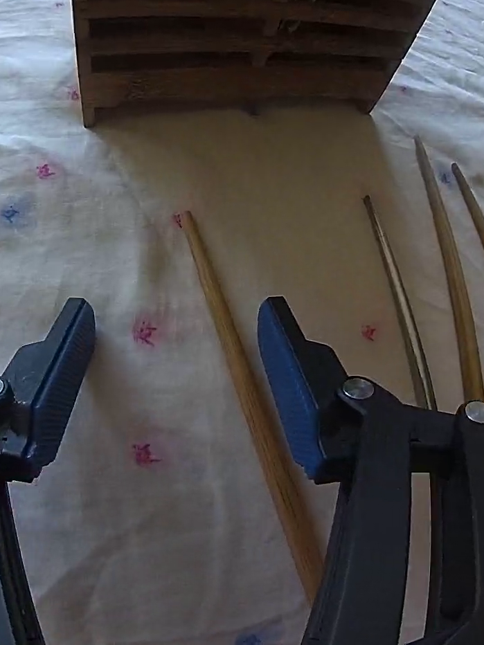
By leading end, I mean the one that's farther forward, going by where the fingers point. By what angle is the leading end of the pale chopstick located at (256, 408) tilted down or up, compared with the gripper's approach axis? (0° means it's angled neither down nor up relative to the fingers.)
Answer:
up by 44°
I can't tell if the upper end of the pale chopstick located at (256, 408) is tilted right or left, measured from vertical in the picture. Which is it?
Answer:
left
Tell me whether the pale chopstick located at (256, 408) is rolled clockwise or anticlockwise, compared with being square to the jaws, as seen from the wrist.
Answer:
anticlockwise
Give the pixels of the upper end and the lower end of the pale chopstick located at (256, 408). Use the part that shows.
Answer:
(183, 211) and (325, 598)
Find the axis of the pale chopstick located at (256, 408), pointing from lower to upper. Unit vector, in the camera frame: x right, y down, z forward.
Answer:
(-0.35, -0.92, 0.18)
